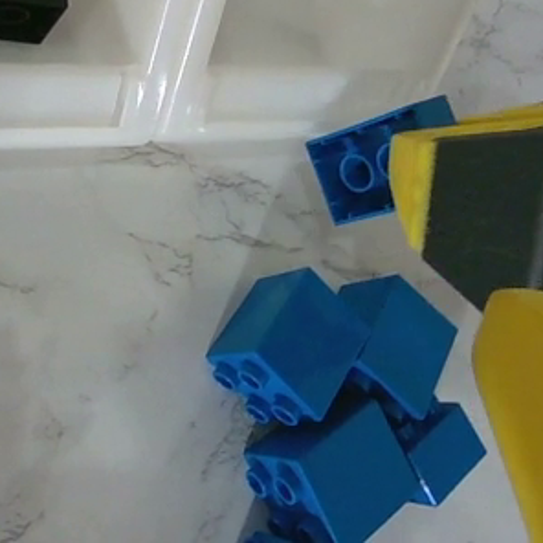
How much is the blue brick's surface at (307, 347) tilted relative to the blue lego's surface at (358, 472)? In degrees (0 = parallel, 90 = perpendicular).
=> 2 deg.
